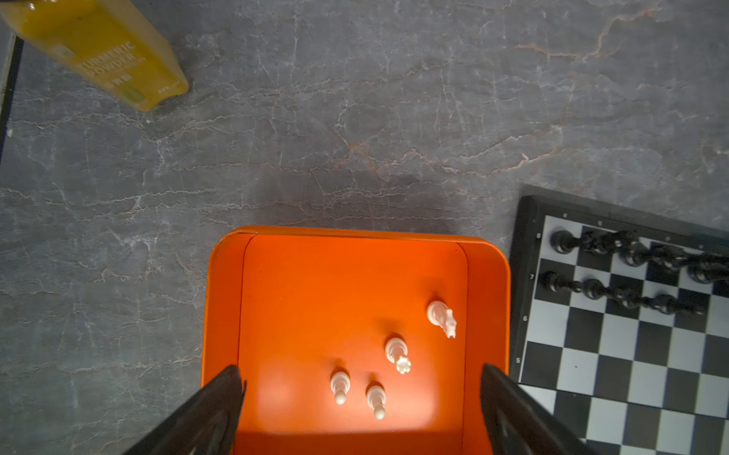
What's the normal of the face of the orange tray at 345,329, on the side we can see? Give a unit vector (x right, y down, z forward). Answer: x=0.09, y=-0.03, z=-1.00
